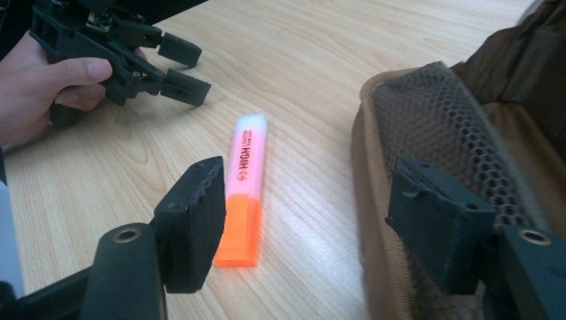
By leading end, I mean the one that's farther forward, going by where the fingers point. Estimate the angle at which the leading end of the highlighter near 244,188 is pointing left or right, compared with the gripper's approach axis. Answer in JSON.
{"direction": "left", "degrees": 1}
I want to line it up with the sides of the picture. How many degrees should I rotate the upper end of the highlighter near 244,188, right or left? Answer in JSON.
{"turn": "left", "degrees": 4}
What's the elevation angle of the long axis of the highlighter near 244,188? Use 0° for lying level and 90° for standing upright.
2 degrees
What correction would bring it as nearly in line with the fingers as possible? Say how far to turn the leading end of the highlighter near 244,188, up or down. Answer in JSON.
{"turn": "down", "degrees": 33}
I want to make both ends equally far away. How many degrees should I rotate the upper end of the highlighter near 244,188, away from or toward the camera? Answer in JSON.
{"turn": "toward", "degrees": 36}
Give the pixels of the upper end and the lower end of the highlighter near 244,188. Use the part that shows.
250,112 and 238,268
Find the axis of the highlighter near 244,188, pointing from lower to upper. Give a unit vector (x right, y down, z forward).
(-0.02, -0.78, 0.63)
